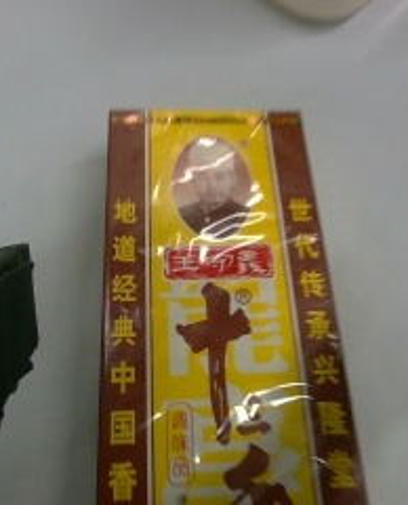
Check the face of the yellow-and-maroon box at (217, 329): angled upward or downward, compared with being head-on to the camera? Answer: Up
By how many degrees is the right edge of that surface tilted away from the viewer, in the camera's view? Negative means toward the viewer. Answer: 7
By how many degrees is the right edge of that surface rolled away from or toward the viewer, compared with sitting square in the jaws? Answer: 4 degrees away
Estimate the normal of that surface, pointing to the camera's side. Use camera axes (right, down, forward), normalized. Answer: x=0.09, y=-0.41, z=-0.90
